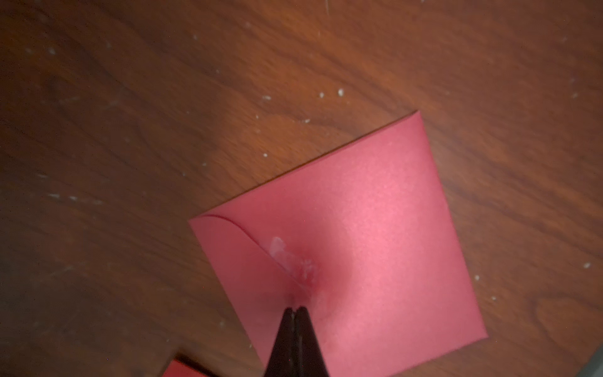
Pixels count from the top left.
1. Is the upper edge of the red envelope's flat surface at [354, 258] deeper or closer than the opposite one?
closer
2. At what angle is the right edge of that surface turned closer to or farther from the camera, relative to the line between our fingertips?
0°
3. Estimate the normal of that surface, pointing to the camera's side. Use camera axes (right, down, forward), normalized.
x=0.02, y=0.15, z=-0.99
